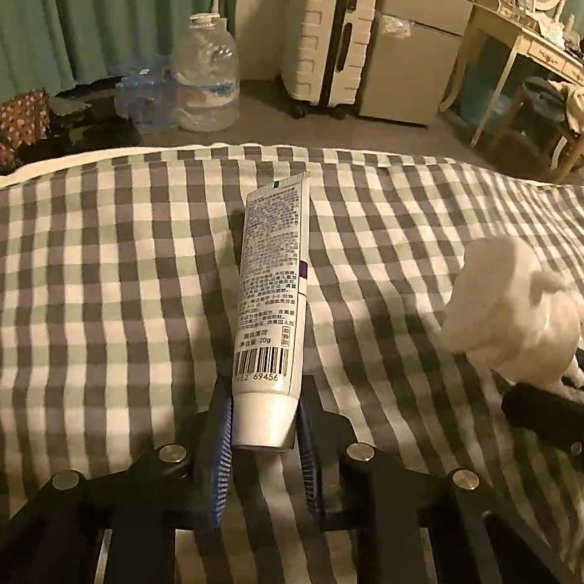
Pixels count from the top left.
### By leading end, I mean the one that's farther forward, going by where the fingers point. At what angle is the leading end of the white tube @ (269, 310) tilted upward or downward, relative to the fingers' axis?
47 deg upward

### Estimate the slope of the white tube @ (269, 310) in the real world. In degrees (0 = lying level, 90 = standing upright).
0 deg

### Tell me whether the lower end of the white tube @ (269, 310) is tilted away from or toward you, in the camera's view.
toward me

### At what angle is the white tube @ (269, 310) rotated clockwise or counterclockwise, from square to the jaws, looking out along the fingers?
5 deg clockwise

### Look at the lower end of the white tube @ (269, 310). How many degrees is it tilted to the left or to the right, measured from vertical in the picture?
4 deg to the left

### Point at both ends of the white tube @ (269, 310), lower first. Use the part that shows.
(260, 449) and (278, 171)

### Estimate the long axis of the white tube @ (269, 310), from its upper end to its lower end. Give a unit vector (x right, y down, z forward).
(-0.03, 0.87, -0.48)

